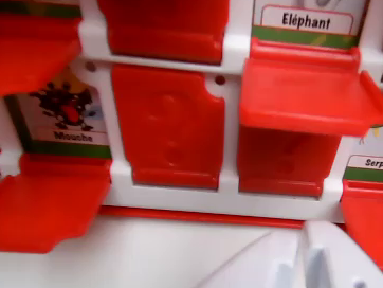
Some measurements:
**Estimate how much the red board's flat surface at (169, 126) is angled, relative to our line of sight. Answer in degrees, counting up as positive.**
-32

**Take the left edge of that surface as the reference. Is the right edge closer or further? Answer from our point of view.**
Closer.

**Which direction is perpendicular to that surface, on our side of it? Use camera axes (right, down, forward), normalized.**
(-0.15, 0.55, -0.82)

